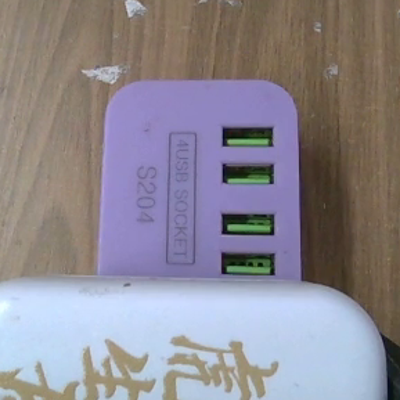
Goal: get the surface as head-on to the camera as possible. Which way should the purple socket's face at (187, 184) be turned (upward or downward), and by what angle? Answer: turn it 11° down
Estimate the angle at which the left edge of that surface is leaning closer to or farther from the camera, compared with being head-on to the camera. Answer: 2° farther
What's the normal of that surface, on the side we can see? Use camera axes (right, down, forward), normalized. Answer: (0.00, -0.17, -0.99)
